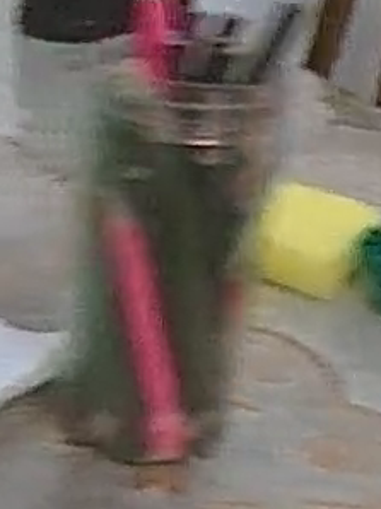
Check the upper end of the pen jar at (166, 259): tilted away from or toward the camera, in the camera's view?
Toward.
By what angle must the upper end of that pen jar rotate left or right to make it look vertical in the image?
Turn it 9° left.
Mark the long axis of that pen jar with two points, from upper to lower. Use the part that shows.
(201, 60) and (135, 462)
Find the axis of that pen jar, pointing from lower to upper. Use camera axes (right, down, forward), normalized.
[0.15, -0.89, -0.43]
